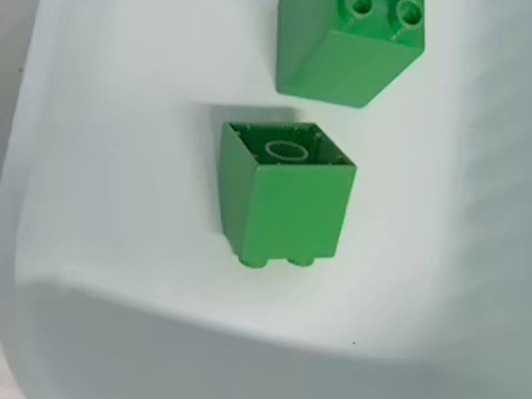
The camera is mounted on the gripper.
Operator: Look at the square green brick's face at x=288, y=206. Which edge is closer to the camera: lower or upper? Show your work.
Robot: Normal (right, down, forward): [0.32, 0.46, -0.83]
Result: Upper
